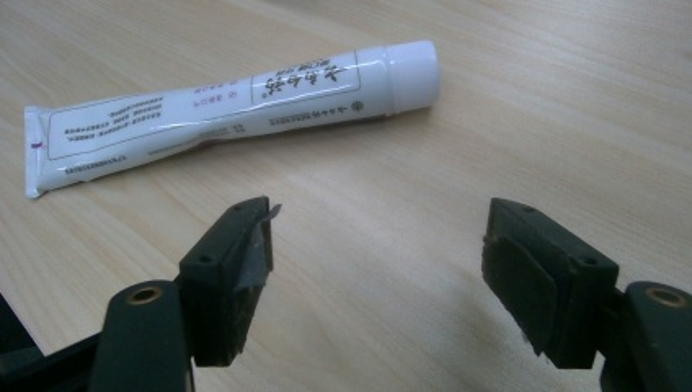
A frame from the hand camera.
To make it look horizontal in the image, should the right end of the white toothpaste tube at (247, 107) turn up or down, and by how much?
Turn it 12° down.
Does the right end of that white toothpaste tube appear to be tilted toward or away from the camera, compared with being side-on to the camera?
Toward.
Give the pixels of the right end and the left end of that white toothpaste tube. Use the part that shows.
(438, 67) and (8, 158)
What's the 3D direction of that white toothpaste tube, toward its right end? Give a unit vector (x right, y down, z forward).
x=0.97, y=-0.16, z=-0.16
